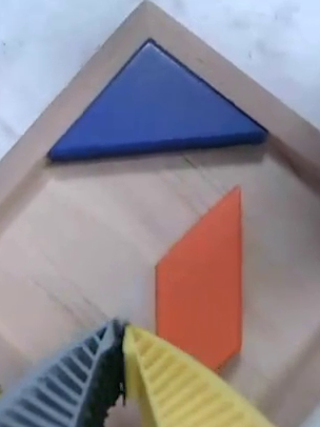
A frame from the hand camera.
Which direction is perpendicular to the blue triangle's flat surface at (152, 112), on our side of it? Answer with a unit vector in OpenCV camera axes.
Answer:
(-0.07, -0.18, -0.98)
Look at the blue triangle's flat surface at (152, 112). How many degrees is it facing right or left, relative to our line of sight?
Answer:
5° left
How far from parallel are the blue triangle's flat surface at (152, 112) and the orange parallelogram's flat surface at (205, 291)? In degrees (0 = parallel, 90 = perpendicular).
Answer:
0°
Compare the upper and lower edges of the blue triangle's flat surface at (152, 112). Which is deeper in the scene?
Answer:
Upper
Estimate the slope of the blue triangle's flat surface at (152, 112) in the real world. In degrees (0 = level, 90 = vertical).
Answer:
1°
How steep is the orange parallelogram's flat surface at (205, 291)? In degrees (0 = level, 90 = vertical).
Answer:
1°
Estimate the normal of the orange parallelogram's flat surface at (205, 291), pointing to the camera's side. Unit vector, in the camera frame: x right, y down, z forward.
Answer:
(-0.07, -0.18, -0.98)
